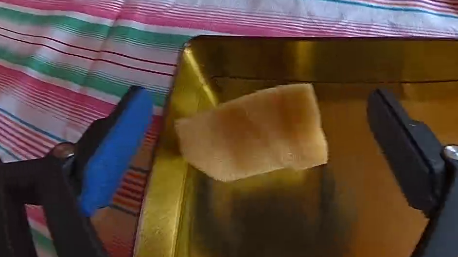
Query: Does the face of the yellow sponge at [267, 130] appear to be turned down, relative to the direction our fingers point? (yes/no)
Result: no
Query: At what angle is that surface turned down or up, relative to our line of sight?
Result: 5° down
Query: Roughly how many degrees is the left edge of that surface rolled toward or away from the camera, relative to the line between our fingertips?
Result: 5° away from the camera
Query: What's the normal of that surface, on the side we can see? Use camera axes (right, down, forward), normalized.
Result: x=-0.17, y=0.08, z=-0.98
